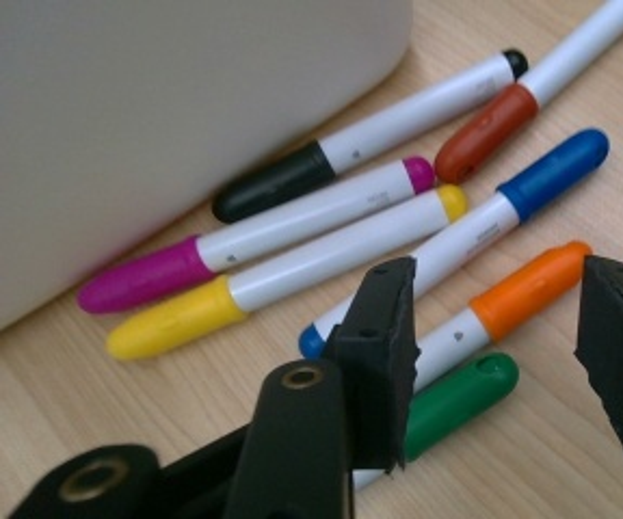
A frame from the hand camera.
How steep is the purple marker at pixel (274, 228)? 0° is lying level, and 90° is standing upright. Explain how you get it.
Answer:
Ends: right (431, 166); left (80, 305)
Axis, left to right (right, down, forward): (0.91, -0.39, -0.15)
Up: (-0.31, -0.27, -0.91)
Result: 2°
